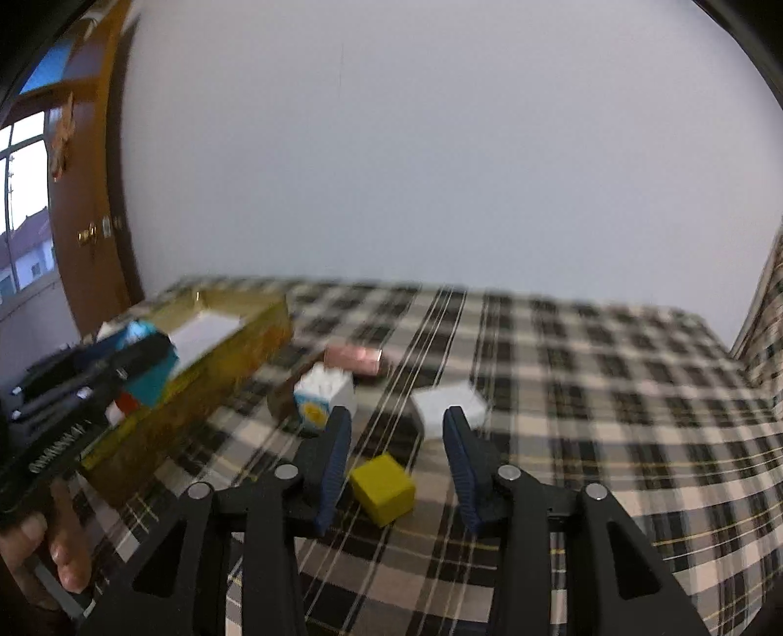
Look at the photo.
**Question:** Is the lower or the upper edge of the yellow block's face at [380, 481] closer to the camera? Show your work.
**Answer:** Normal (right, down, forward): [0.01, -0.90, -0.43]
Result: the lower edge

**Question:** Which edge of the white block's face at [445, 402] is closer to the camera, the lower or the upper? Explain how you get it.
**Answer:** Normal (right, down, forward): [-0.01, -0.89, -0.46]
Result: the lower edge

